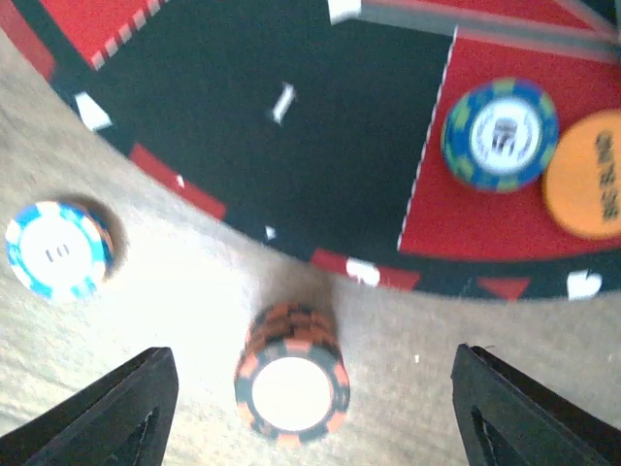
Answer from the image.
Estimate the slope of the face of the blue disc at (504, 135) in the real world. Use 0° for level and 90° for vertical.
2 deg

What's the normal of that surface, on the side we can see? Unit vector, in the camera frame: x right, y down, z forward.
[0.01, 0.17, -0.99]

